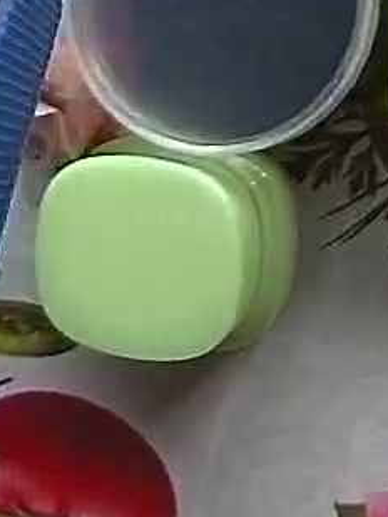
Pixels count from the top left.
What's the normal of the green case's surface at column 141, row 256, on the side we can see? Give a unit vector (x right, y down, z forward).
(-0.29, 0.15, -0.95)
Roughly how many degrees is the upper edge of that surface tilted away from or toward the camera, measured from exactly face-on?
Toward by 9 deg.
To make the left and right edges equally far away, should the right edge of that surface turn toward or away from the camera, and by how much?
Turn it away from the camera by 20 deg.
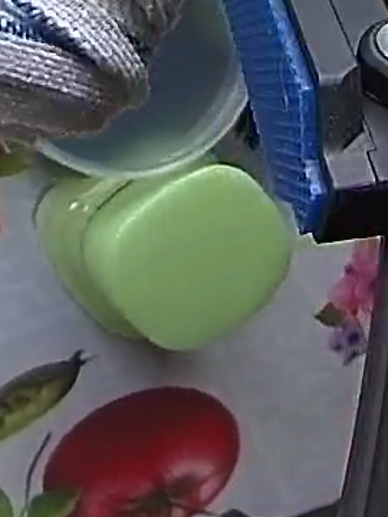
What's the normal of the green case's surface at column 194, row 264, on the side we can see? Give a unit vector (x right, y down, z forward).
(0.43, 0.23, -0.87)
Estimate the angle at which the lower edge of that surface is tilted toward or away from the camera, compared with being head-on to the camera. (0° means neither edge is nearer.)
Away by 15 deg.
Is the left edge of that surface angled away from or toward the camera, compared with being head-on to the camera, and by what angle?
Toward by 26 deg.
